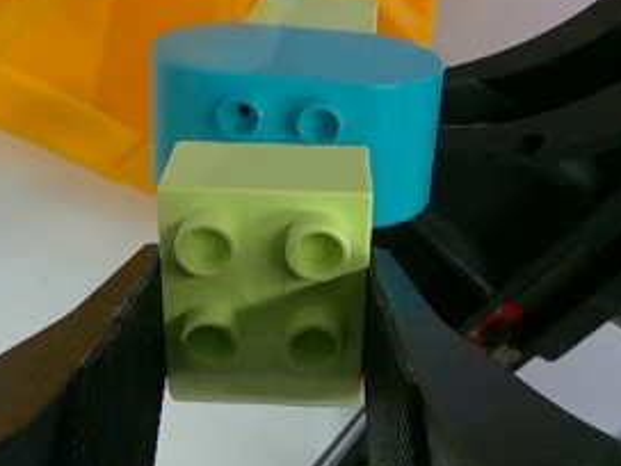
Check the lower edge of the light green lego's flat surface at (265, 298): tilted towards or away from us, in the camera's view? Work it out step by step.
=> Normal (right, down, forward): [-0.02, 0.44, -0.90]
Result: away
